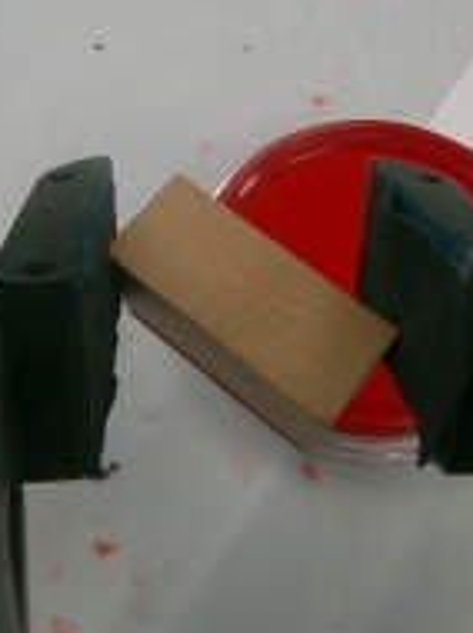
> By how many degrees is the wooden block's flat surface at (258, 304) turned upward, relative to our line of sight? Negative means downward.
24
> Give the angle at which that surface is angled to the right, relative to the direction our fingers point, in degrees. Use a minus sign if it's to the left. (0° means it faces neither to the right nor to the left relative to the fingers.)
4
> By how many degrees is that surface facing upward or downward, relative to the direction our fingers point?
up by 45 deg
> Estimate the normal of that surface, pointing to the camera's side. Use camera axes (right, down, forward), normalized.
(0.08, -0.40, -0.91)
